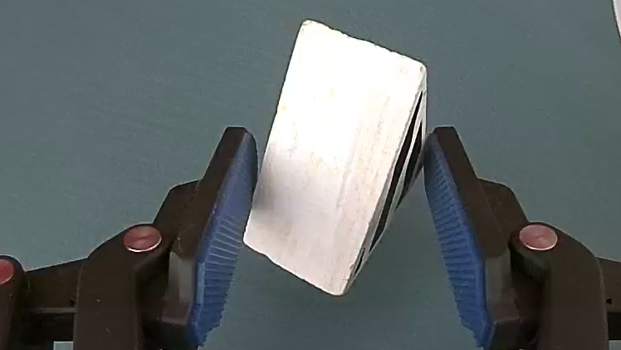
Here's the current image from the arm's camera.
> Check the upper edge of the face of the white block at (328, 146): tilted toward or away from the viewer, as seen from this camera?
toward
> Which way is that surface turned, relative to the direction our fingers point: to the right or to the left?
left
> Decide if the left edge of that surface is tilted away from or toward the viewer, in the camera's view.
away
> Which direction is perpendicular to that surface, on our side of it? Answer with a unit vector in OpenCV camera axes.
[-0.54, 0.17, -0.82]
